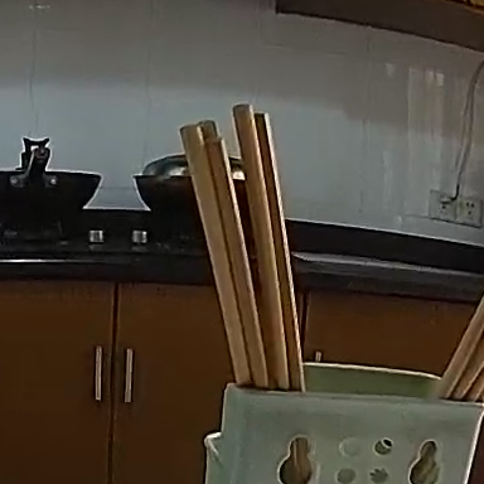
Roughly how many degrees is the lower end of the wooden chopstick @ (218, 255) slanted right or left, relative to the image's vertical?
12° right
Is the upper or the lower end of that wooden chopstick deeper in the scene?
lower
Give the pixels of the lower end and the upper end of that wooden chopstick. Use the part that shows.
(244, 387) and (189, 124)
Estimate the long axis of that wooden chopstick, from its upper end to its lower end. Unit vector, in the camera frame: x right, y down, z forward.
[0.15, 0.88, 0.46]
